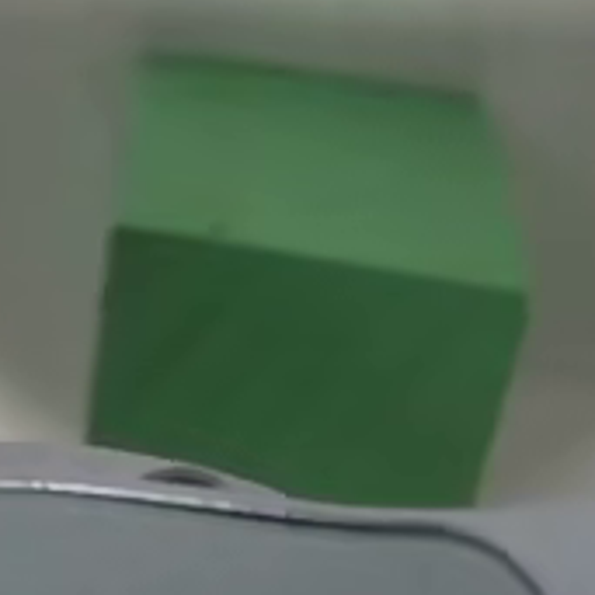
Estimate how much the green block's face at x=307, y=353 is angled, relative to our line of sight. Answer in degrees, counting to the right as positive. 5
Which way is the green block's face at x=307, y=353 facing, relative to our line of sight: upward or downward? down
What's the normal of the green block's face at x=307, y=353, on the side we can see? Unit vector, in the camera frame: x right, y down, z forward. [0.07, 0.46, -0.88]
